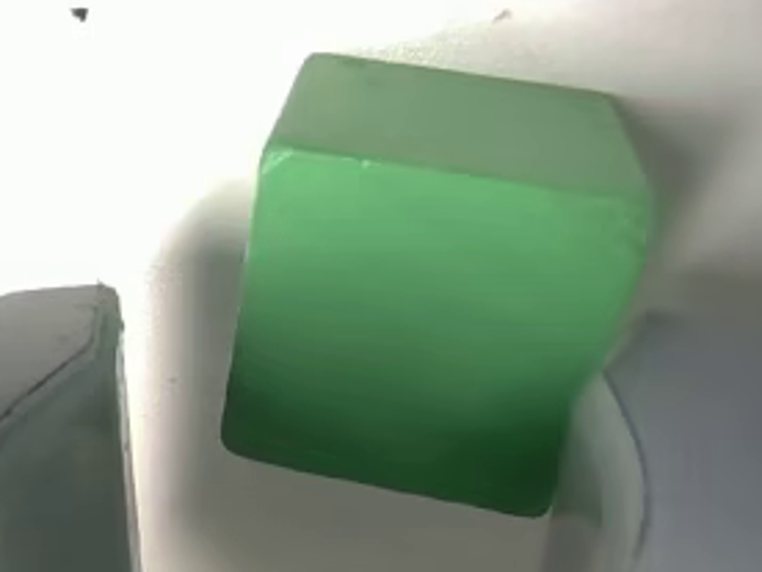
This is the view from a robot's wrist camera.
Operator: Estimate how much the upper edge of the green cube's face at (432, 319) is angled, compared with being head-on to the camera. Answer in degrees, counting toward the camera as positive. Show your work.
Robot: Normal (right, down, forward): x=-0.06, y=0.30, z=-0.95
Result: 19
